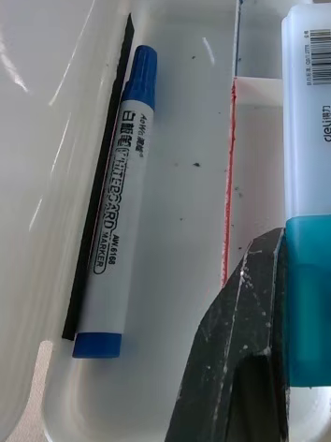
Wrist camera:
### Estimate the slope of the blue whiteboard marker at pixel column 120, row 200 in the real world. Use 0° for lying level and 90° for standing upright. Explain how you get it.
Ends: upper column 148, row 46; lower column 94, row 358
Axis, lower to upper (right, down, forward): [0.11, -0.93, 0.34]
Up: [-0.12, -0.39, -0.92]
Result: 2 deg

